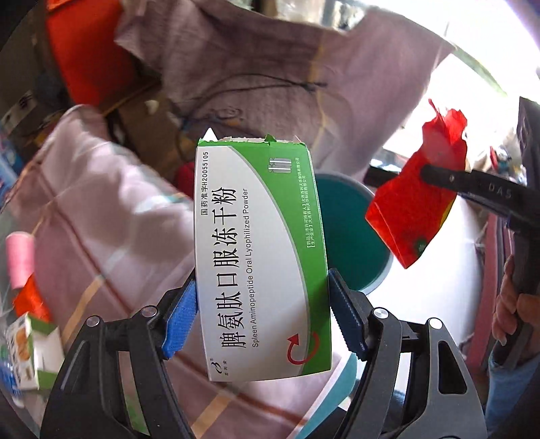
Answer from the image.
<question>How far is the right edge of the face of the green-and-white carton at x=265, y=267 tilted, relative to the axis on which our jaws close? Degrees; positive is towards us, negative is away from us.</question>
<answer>-5</answer>
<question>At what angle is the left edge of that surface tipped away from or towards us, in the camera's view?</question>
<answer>towards by 7 deg</answer>
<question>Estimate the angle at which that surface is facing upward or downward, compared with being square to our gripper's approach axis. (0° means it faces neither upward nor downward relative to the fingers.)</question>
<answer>up by 30 deg</answer>
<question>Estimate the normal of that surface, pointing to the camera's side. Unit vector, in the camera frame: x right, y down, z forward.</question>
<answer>[0.14, -0.26, -0.96]</answer>
